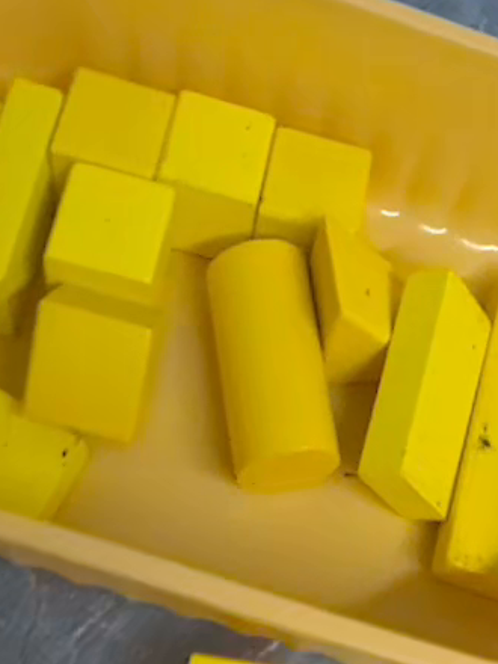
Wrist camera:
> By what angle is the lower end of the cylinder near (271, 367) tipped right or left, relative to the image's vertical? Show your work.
Ends: lower (291, 490); upper (251, 240)
Result: 9° right
